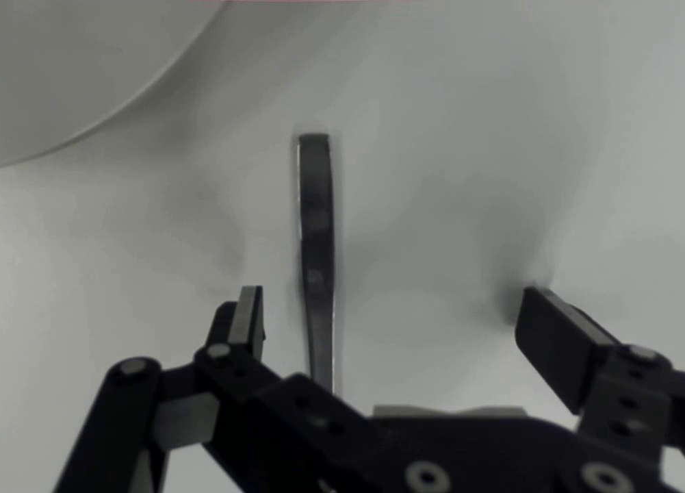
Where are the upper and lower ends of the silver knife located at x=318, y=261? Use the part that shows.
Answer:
x=314, y=133 and x=323, y=392
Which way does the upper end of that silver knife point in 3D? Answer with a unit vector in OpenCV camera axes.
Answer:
[-0.01, -0.91, -0.41]
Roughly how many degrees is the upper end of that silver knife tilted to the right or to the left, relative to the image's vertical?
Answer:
2 deg to the left.
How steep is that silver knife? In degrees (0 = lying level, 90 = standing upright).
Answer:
0 deg.
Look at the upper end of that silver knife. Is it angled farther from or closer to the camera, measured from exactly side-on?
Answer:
Closer to the camera.
